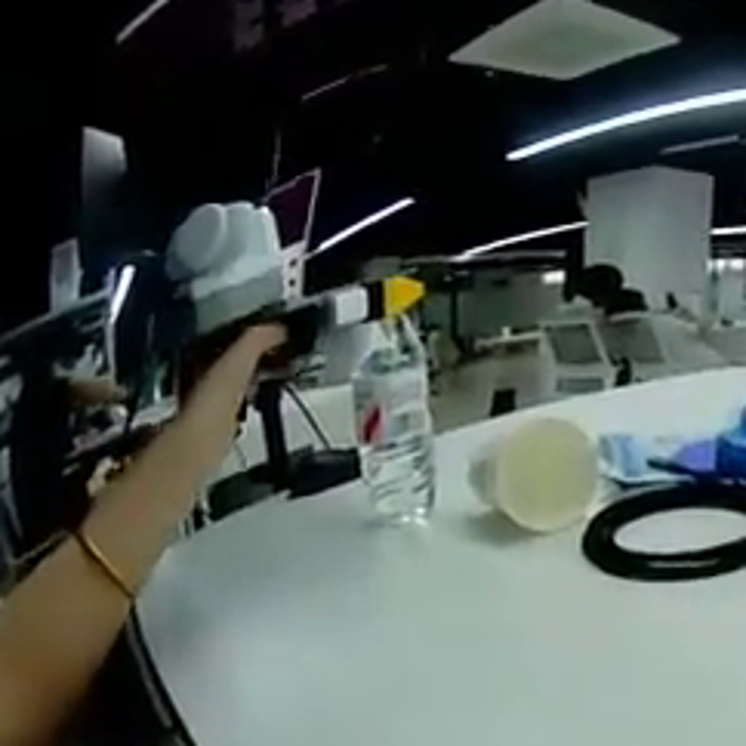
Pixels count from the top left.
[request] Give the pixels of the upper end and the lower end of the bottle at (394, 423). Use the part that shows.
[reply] (387, 320) and (408, 525)
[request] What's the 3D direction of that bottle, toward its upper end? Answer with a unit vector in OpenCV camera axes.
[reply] x=-0.14, y=-0.98, z=0.11
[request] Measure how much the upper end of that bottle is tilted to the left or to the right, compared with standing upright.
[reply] 0°
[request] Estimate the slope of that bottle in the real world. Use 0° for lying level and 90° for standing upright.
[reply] 81°
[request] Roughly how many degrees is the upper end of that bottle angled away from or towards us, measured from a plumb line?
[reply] 9° away
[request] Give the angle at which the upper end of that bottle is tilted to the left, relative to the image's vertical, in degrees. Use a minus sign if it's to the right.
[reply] 6
